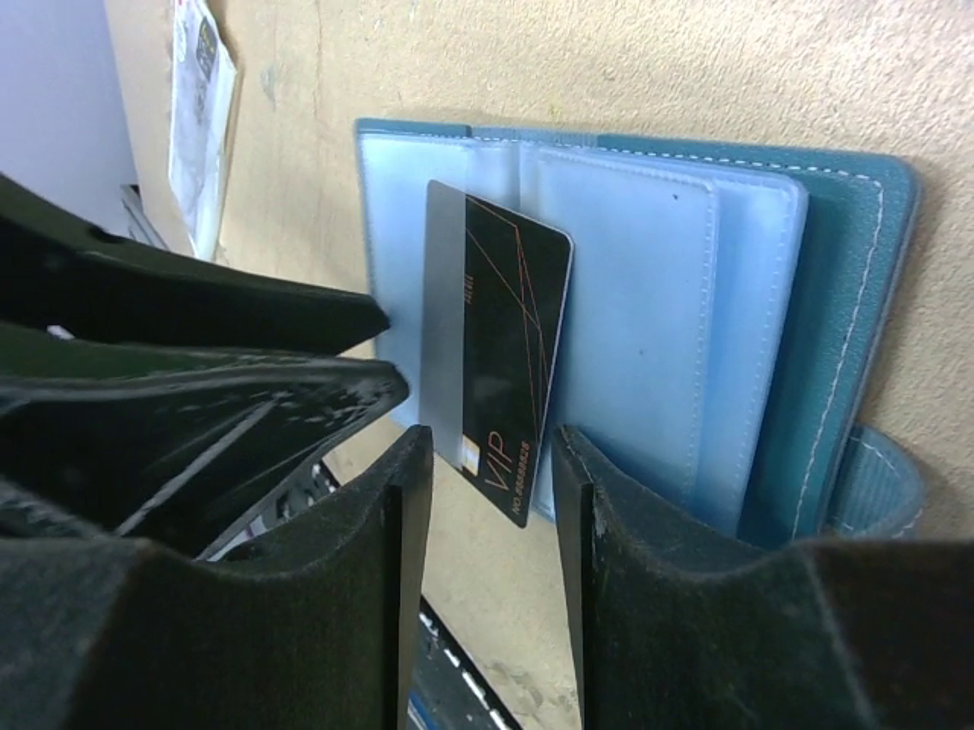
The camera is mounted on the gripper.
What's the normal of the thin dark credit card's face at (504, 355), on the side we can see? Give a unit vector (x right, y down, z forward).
[-0.80, 0.23, -0.55]
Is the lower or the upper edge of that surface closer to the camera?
upper
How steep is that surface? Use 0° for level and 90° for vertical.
2 degrees
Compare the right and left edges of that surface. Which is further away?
left
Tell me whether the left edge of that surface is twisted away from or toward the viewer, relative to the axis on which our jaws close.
away
